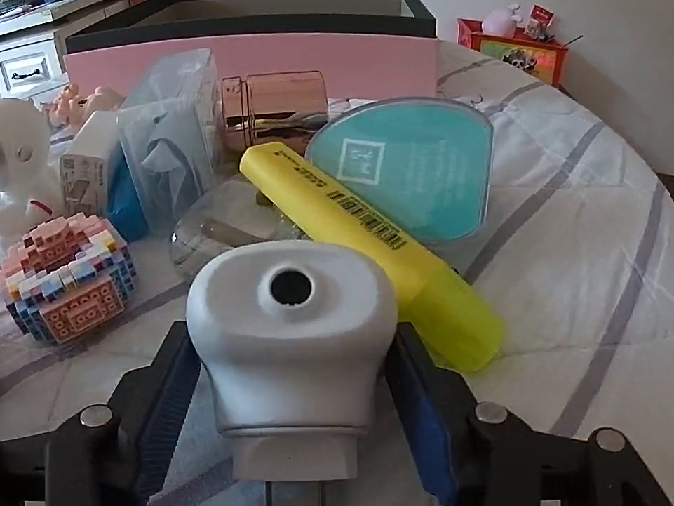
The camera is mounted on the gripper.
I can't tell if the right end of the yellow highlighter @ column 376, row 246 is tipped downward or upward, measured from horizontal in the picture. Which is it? Down
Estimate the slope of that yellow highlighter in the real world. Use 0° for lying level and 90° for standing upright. 13 deg
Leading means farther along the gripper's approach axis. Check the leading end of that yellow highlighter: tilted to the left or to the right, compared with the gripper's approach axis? Left
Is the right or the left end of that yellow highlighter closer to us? Right
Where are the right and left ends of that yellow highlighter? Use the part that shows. column 498, row 350 and column 250, row 144
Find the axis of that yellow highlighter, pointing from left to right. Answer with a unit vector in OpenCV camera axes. (0.71, 0.62, -0.34)
